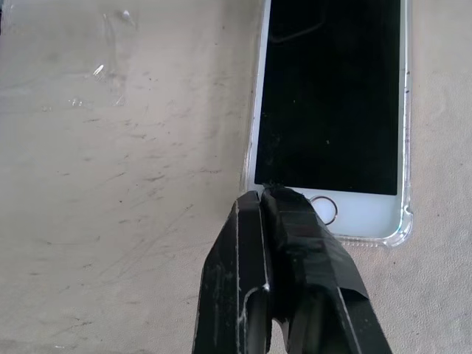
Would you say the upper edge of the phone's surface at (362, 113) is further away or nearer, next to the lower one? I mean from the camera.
Further away

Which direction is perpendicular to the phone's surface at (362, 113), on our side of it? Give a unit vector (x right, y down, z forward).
x=-0.07, y=-0.14, z=-0.99

